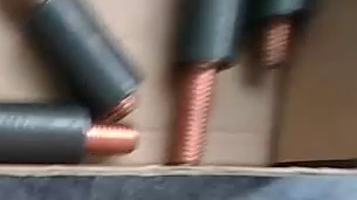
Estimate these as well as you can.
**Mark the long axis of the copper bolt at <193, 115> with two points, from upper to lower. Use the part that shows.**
<198, 64> and <188, 164>

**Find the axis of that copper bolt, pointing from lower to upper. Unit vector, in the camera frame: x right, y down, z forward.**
(0.06, -1.00, 0.01)

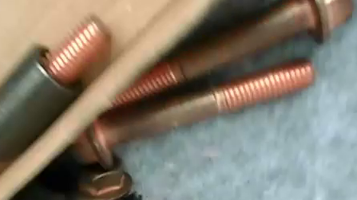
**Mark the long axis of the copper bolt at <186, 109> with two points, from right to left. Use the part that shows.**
<314, 72> and <69, 143>

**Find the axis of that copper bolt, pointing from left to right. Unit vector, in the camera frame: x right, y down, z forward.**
(0.96, -0.28, -0.07)

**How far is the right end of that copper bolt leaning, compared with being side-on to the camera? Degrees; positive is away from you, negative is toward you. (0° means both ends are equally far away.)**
-3

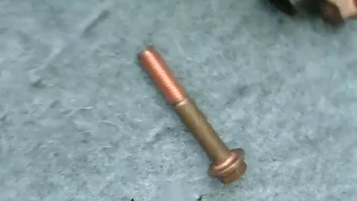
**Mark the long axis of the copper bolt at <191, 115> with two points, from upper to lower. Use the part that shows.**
<143, 50> and <237, 178>

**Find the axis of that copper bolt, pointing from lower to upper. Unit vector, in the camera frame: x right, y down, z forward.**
(-0.60, -0.79, -0.13)

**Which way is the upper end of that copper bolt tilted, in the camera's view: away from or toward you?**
toward me

